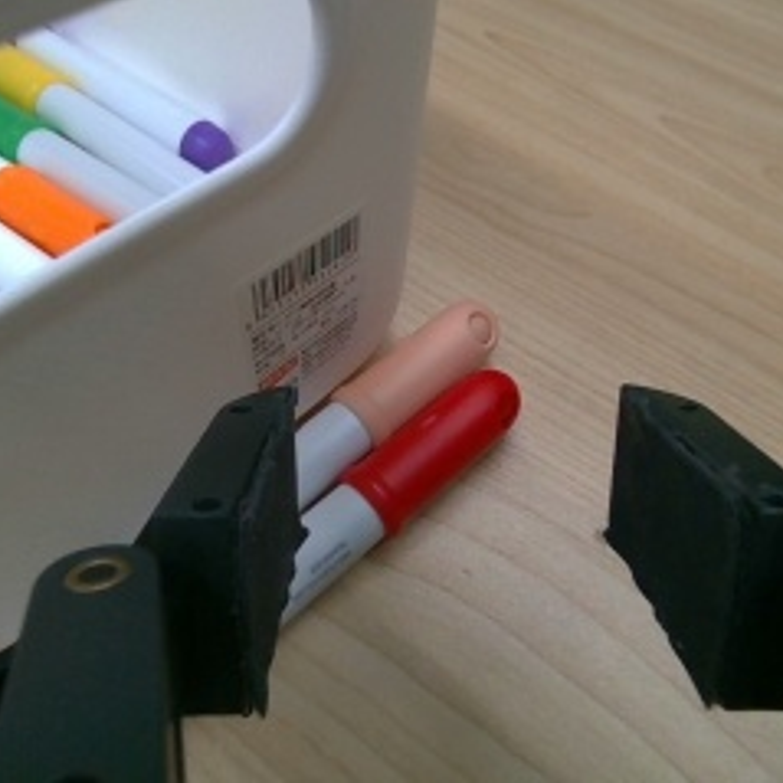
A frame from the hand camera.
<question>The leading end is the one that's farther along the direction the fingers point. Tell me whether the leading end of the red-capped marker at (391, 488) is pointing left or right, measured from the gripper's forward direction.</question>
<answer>Right.</answer>
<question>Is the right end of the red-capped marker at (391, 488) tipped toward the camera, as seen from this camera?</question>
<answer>No.</answer>
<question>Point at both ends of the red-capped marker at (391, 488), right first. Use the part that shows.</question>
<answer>(508, 377) and (269, 604)</answer>
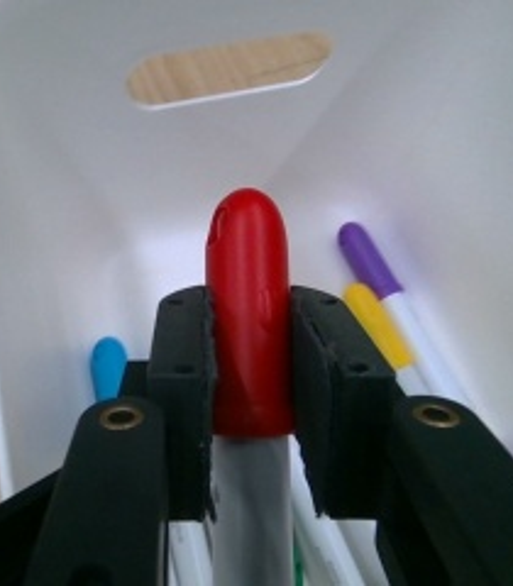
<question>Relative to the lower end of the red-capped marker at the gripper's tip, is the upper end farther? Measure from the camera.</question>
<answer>Yes.</answer>
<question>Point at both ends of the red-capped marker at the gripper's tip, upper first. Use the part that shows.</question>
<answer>(243, 189) and (259, 436)</answer>
